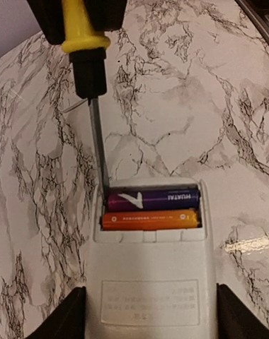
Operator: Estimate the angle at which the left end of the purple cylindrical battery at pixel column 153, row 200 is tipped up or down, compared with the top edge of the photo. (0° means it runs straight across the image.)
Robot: 1 degree down
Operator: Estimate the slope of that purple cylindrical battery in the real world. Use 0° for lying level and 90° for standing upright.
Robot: 15 degrees
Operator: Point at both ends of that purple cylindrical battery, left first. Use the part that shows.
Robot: column 107, row 201 and column 199, row 199
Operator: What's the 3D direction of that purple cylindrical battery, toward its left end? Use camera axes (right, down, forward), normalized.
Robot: (-0.99, 0.04, 0.14)
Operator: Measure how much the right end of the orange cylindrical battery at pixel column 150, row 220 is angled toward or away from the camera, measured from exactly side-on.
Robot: 5 degrees toward
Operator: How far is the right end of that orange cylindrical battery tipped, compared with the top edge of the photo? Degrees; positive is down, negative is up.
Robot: -3
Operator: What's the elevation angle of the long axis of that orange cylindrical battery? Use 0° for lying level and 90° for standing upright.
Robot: 14 degrees
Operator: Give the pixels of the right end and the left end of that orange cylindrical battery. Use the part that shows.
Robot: column 198, row 218 and column 102, row 222
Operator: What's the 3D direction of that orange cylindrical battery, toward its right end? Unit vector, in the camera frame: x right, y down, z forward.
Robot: (0.99, -0.06, -0.13)
